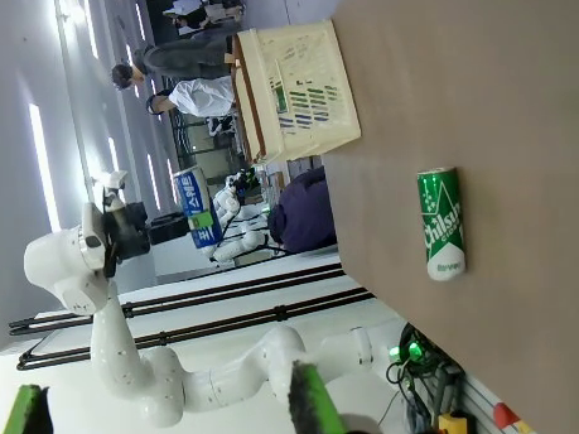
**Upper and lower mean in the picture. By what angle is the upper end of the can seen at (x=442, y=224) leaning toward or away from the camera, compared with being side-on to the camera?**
8° toward

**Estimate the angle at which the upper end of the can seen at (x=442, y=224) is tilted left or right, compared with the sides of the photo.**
6° left

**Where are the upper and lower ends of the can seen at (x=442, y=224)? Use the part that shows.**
(x=435, y=168) and (x=446, y=280)

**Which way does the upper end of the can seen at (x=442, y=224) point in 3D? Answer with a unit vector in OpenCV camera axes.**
(-0.15, -0.99, -0.08)

